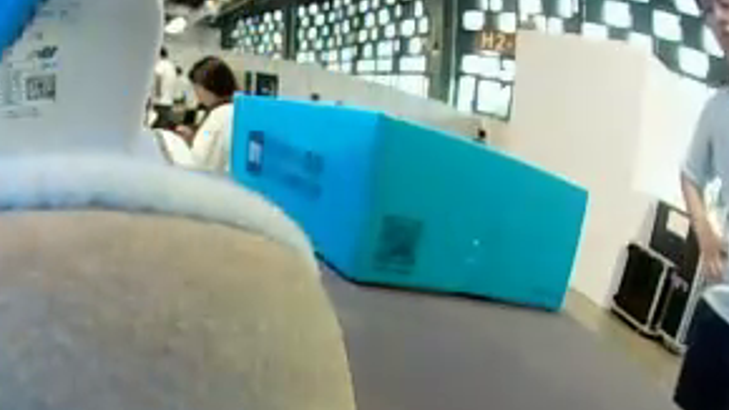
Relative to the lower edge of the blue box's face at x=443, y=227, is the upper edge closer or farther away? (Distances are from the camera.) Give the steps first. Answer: Normal (right, down, forward): (0.50, 0.23, -0.84)
Result: closer
